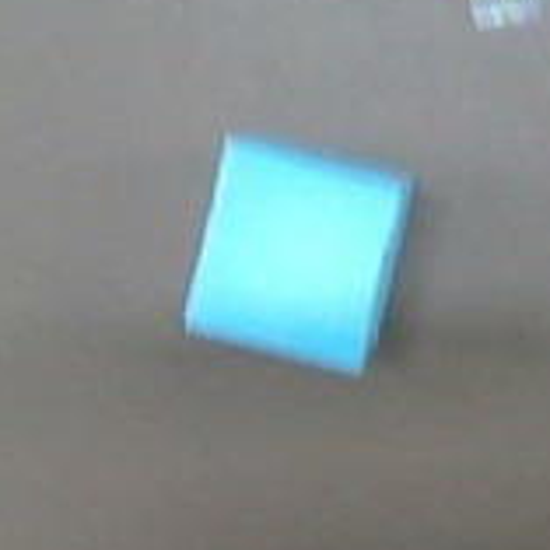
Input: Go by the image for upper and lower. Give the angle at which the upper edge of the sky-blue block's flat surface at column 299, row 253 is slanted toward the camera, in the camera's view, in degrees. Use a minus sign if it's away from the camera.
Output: 4
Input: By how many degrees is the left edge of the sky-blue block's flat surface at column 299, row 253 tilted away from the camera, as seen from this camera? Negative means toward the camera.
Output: 8
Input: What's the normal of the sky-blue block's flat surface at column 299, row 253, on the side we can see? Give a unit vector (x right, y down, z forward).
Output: (-0.15, 0.08, -0.98)
